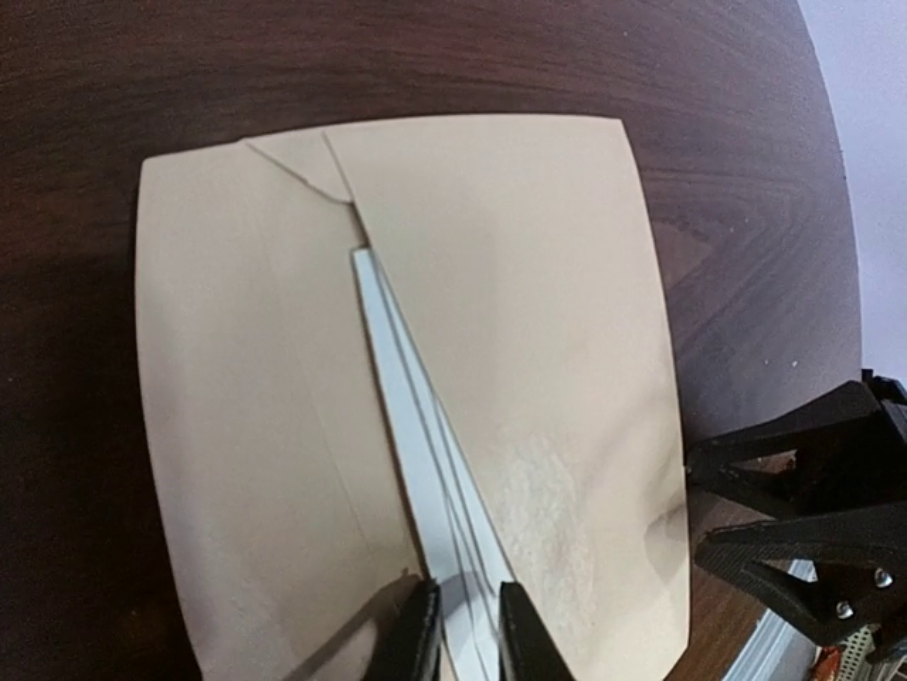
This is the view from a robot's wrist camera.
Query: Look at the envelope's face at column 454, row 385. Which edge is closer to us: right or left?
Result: left
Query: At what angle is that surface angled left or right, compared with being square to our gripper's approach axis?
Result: 38° right
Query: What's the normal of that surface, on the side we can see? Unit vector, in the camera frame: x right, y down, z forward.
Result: (0.56, 0.01, -0.83)
